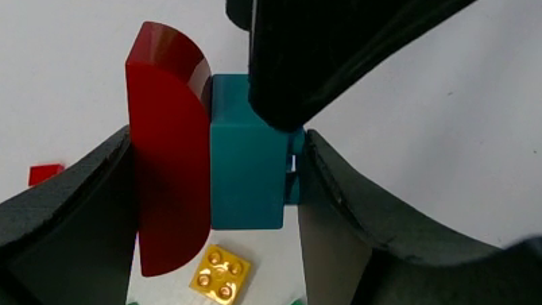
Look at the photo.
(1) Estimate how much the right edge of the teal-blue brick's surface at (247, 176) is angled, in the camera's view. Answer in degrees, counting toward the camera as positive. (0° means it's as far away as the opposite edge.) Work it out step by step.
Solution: Normal (right, down, forward): x=0.08, y=0.51, z=-0.85
Result: -2
